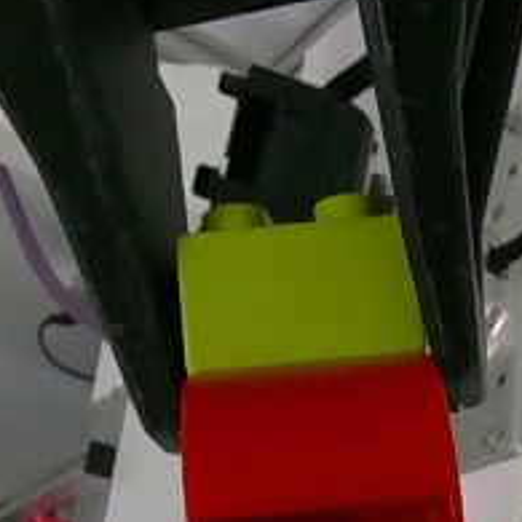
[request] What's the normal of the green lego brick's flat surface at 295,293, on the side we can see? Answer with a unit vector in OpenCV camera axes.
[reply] (-0.05, -0.37, -0.93)
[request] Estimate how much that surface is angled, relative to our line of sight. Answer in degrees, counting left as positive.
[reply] 1
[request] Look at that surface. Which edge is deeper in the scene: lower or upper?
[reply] Upper
